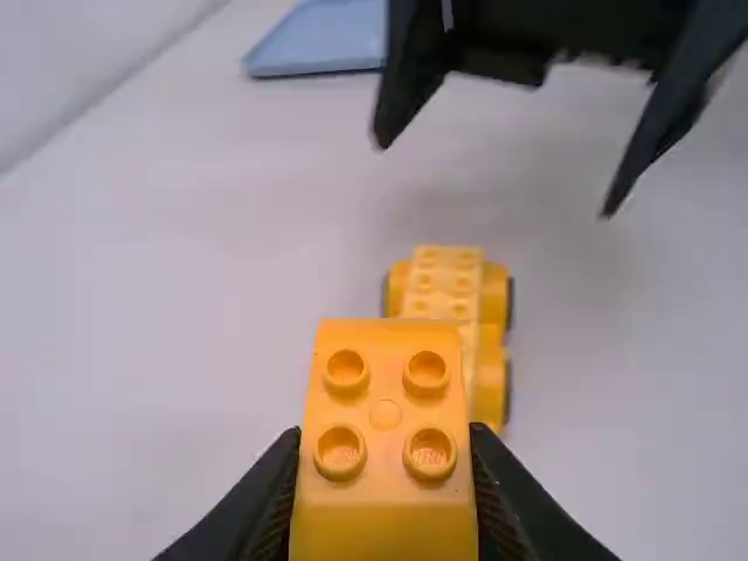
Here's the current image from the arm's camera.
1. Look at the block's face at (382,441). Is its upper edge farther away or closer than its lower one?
farther away
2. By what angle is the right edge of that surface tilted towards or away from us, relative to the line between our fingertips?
2 degrees away
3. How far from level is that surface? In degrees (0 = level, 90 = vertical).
9 degrees
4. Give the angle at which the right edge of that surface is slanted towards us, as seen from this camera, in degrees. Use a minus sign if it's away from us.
-1
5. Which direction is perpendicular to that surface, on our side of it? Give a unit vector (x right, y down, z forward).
[0.01, -0.65, -0.76]
